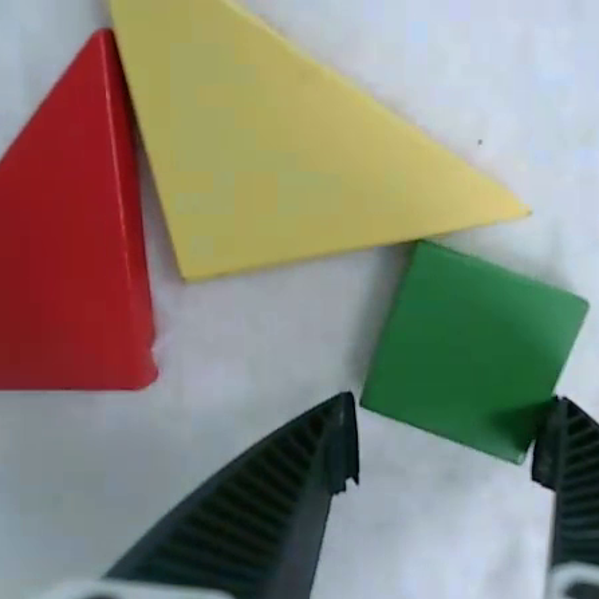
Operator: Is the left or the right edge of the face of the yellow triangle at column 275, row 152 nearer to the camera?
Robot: Right.
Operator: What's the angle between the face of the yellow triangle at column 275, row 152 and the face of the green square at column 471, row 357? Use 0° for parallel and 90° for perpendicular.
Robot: 2°.
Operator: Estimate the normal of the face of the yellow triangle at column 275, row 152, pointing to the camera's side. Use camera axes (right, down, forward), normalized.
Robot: x=-0.21, y=0.15, z=-0.97
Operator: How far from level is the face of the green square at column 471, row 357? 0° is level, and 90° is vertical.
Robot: 2°.
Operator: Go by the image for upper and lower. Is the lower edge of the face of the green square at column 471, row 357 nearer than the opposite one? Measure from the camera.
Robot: No.
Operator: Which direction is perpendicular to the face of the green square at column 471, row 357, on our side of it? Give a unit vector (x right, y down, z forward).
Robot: x=-0.24, y=0.17, z=-0.96
